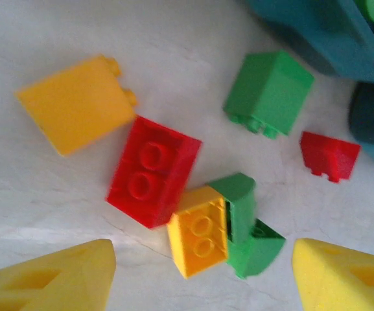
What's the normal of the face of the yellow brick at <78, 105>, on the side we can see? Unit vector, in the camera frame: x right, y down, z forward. x=0.42, y=0.25, z=-0.87
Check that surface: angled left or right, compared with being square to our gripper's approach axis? Right
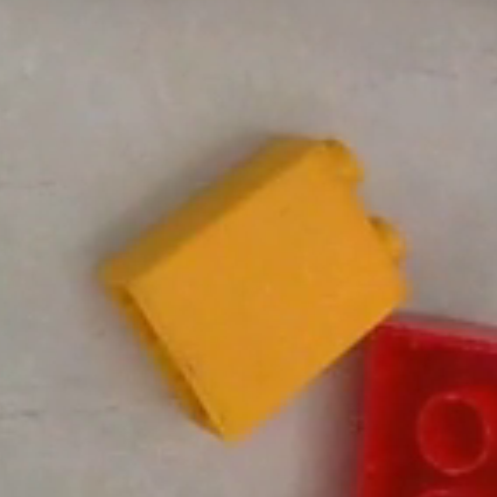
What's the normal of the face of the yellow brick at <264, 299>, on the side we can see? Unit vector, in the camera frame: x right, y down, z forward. x=0.41, y=0.13, z=-0.90
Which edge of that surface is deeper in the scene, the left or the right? Right
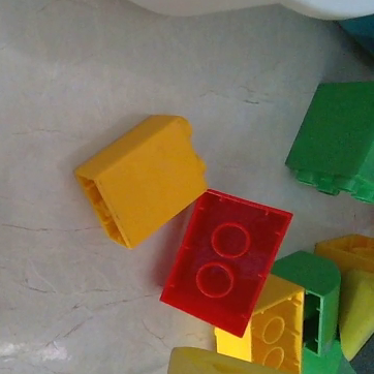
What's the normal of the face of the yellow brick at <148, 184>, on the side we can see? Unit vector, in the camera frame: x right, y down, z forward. x=0.65, y=0.17, z=-0.74
